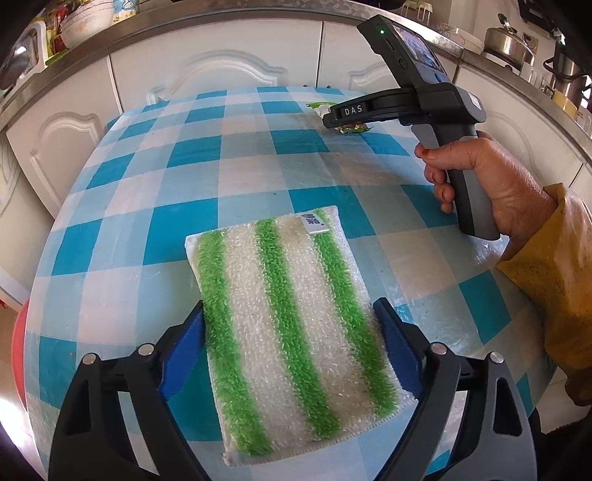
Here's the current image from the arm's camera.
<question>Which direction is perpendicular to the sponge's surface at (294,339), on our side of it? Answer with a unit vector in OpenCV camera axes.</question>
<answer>x=0.10, y=-0.55, z=-0.83</answer>
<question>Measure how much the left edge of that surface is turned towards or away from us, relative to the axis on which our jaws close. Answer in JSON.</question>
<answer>{"direction": "towards", "degrees": 4}</answer>
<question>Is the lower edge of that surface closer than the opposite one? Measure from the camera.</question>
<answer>yes</answer>
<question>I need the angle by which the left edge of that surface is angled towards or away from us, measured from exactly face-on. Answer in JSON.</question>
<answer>{"direction": "towards", "degrees": 6}</answer>
